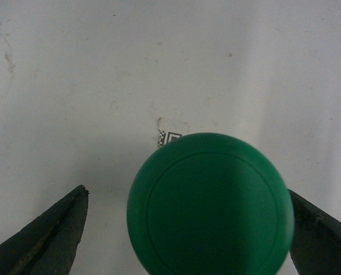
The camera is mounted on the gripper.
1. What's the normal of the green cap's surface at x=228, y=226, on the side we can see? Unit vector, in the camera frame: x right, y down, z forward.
x=0.06, y=-0.10, z=-0.99
